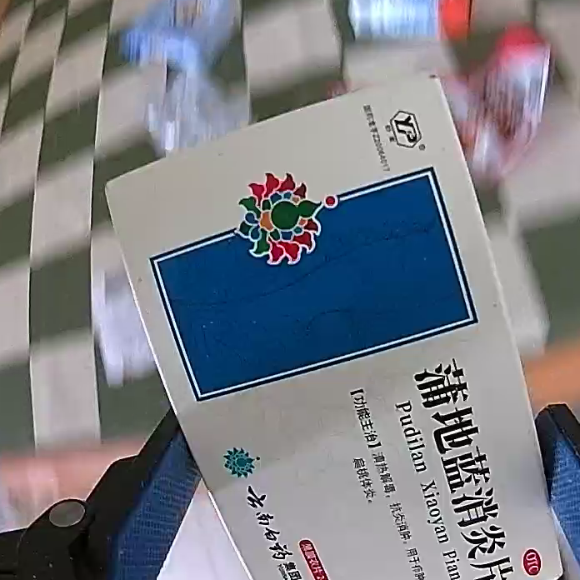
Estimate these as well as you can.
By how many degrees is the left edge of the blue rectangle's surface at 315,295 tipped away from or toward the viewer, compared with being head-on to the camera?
6° away from the viewer
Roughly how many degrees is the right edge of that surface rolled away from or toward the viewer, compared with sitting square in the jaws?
0°
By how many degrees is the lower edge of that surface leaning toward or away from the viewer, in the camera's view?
6° away from the viewer
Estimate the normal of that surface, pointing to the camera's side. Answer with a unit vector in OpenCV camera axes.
x=-0.15, y=0.09, z=-0.99
